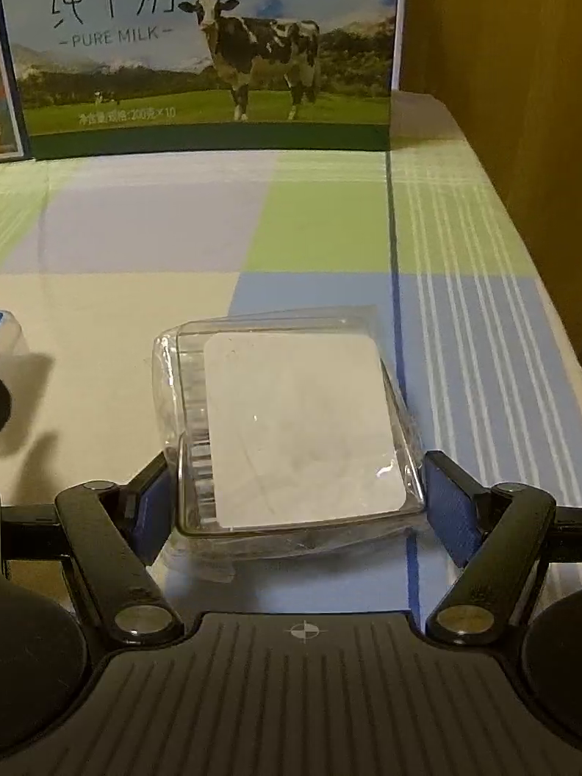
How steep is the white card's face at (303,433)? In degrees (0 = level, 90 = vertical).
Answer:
20°
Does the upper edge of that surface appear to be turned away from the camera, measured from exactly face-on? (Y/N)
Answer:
Y
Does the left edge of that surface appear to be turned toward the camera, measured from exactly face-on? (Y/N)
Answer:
Y
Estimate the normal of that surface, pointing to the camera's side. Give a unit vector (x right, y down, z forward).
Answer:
(0.14, -0.38, -0.91)
